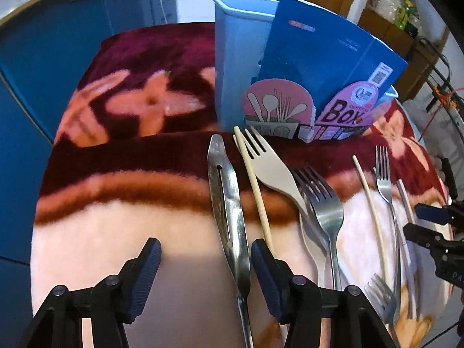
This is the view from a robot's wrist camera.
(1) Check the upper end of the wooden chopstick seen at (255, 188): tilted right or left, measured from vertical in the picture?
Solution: Left
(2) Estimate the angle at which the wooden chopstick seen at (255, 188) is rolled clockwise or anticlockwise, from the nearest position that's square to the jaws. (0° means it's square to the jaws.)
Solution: Anticlockwise by 14°
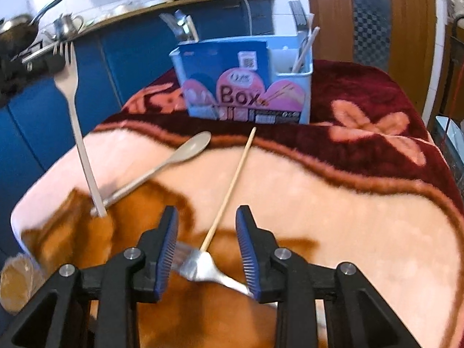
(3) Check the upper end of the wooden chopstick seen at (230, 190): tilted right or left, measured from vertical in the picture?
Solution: Right
